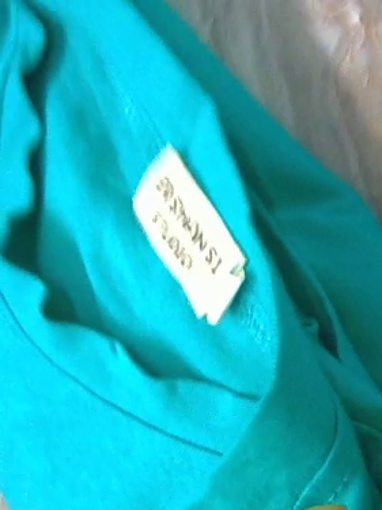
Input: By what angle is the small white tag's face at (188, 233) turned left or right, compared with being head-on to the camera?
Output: 51° left
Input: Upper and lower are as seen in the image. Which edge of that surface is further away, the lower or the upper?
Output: Upper
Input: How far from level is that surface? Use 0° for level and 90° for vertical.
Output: 15°
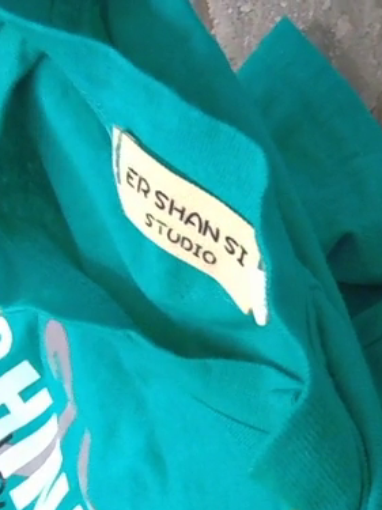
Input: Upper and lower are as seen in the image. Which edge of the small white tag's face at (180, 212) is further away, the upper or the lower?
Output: Lower
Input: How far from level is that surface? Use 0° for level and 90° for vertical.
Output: 33°
